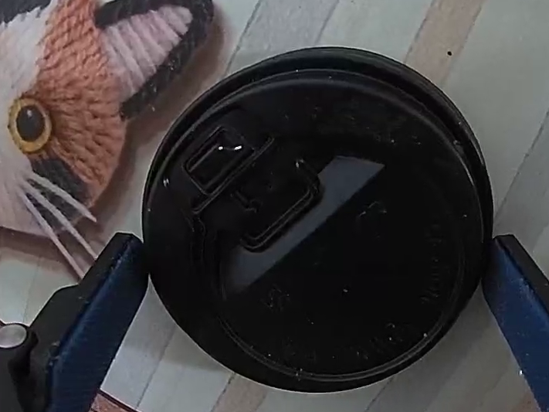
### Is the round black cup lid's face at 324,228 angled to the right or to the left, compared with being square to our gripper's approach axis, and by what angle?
5 degrees to the left

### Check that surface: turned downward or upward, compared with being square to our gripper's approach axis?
Upward

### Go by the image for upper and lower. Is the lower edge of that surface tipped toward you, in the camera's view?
No

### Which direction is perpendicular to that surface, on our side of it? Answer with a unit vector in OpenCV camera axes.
[-0.14, 0.30, -0.94]

